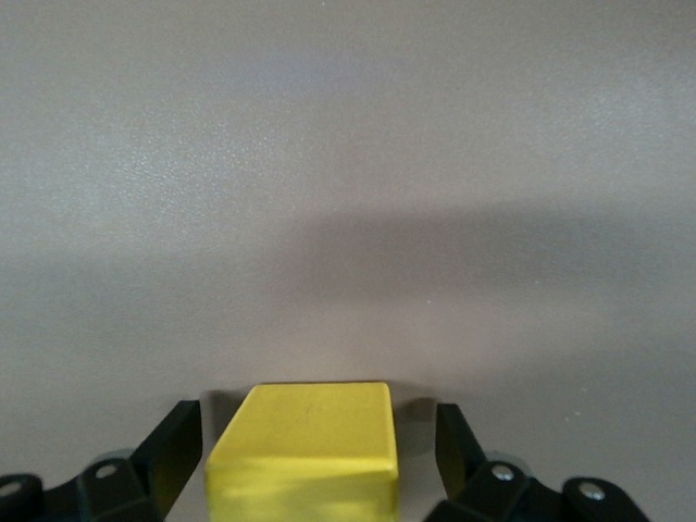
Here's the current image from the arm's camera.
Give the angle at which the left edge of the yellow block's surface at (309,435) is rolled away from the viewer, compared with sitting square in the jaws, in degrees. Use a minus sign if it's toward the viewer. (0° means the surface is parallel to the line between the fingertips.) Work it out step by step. Normal (right, down, forward): (-0.04, -0.99, -0.15)
Line between the fingertips: (1.00, -0.01, 0.00)
Result: 1
